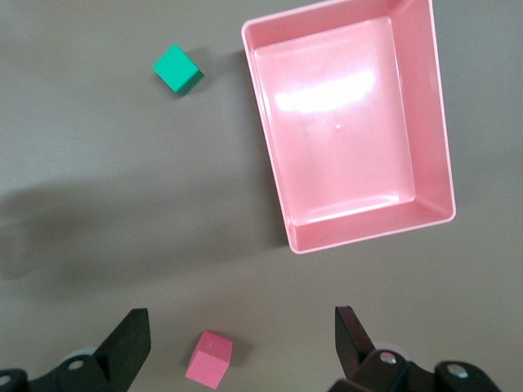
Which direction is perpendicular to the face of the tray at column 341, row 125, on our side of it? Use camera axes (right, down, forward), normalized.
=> [-0.02, 0.21, -0.98]
